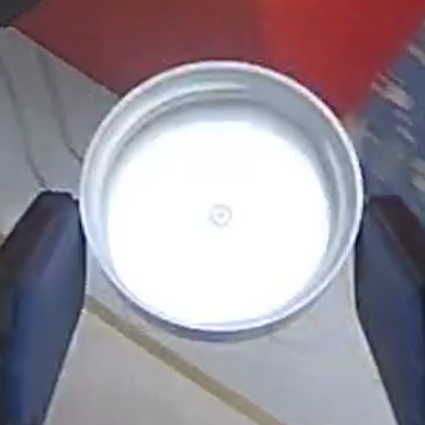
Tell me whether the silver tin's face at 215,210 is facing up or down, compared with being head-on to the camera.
Up.
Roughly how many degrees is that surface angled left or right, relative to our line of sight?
Right by 6 deg.
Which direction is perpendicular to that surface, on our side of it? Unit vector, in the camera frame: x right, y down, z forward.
x=0.10, y=-0.22, z=-0.97
